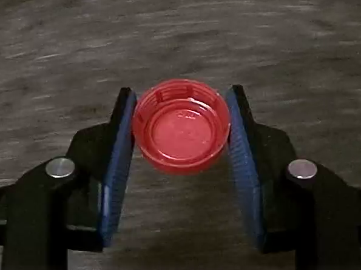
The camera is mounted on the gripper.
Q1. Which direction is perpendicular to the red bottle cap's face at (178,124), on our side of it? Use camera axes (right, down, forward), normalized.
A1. (-0.01, -0.33, -0.95)

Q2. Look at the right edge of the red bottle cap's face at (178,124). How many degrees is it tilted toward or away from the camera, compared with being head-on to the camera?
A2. toward the camera by 1°

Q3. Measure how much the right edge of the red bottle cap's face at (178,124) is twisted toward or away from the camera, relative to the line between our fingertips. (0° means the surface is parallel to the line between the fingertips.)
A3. toward the camera by 2°

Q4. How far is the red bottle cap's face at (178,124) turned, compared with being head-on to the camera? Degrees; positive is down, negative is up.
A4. -21

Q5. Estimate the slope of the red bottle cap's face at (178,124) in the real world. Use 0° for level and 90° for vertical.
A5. 13°

